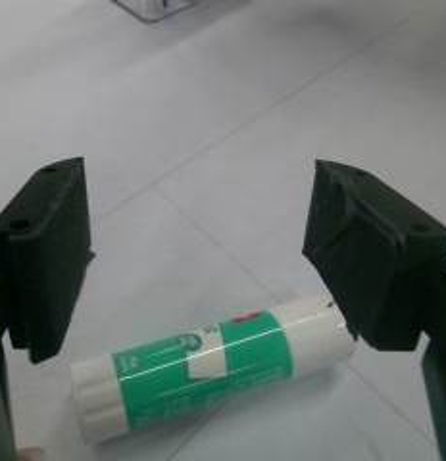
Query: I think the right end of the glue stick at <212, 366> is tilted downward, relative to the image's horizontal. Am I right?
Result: No
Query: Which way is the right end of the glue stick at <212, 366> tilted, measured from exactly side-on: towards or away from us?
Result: Away
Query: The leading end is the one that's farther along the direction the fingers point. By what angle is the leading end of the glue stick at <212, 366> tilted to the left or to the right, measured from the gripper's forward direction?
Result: 74 deg right
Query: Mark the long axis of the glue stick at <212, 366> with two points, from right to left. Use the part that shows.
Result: <346, 323> and <77, 409>
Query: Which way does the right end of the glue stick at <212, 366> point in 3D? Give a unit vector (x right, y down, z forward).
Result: [0.92, -0.23, 0.33]
